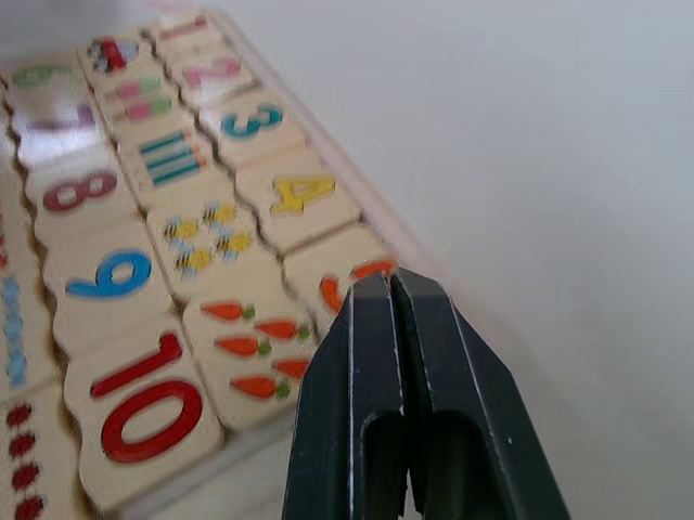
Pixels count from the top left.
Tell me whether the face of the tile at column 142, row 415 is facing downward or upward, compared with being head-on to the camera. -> Upward.
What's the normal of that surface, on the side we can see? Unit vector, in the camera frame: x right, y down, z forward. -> (-0.02, -0.54, -0.84)
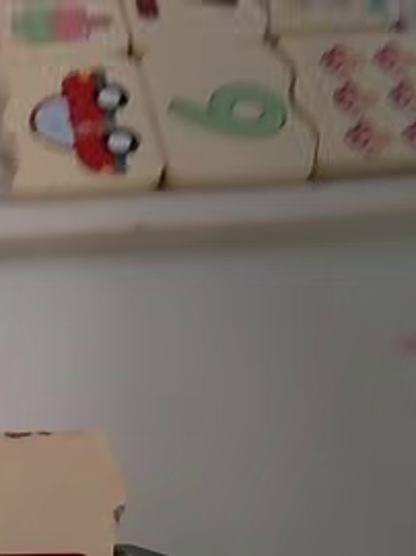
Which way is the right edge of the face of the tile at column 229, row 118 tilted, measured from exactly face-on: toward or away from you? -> Away from me.
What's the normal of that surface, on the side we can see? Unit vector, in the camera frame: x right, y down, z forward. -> (0.24, -0.65, -0.73)
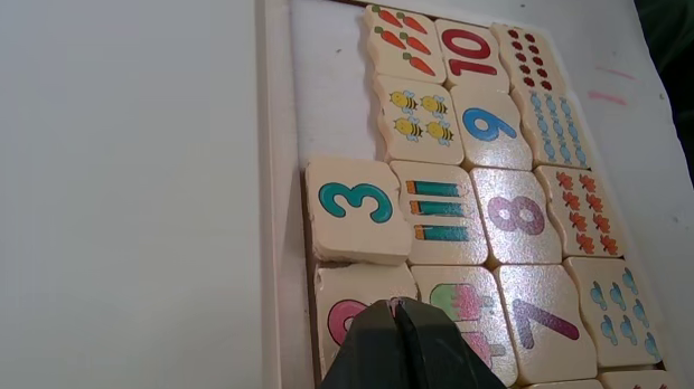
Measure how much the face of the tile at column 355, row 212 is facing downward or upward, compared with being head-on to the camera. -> Upward by 36°.
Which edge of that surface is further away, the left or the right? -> The right edge.
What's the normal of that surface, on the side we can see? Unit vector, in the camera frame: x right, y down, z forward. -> (0.25, -0.59, -0.77)
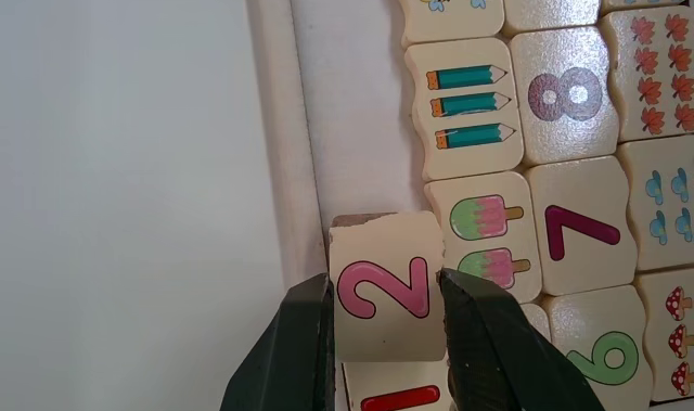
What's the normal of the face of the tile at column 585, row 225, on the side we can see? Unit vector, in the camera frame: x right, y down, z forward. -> (0.09, -0.06, -0.99)
